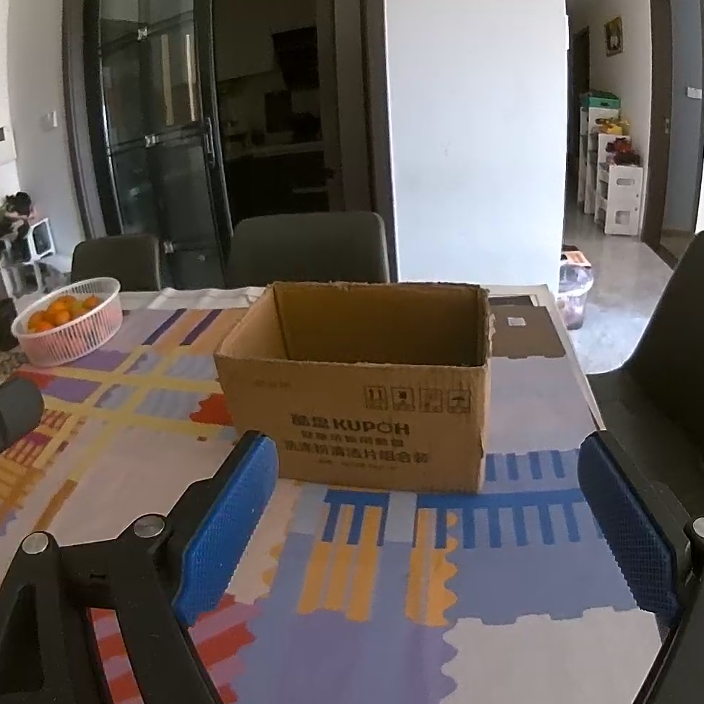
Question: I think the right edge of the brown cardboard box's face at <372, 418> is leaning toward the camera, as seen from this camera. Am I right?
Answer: Yep

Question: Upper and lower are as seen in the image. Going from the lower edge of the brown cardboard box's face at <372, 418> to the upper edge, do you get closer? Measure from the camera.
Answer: Yep

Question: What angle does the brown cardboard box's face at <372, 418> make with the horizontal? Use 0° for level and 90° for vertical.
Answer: 88 degrees

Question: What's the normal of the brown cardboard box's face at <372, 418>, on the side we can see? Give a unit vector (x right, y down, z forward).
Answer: [-0.25, 0.56, -0.79]

